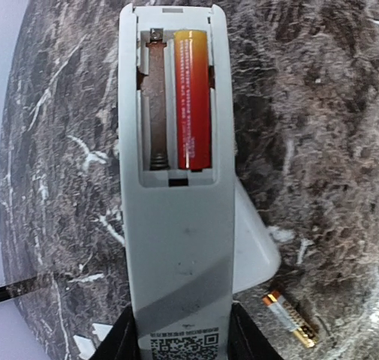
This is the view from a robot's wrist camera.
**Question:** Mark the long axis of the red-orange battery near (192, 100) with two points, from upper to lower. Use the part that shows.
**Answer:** (190, 30) and (194, 169)

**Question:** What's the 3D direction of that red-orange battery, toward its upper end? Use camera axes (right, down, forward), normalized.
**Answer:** (-0.02, -0.99, -0.14)

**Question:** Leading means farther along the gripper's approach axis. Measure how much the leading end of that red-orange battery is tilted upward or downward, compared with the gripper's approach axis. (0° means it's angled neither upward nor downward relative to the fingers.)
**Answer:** upward by 74°

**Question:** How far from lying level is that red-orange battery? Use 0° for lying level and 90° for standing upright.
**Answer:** 3°

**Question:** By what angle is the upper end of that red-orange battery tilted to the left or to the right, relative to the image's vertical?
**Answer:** to the left by 2°

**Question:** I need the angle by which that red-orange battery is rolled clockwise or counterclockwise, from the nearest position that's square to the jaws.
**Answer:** counterclockwise by 1°

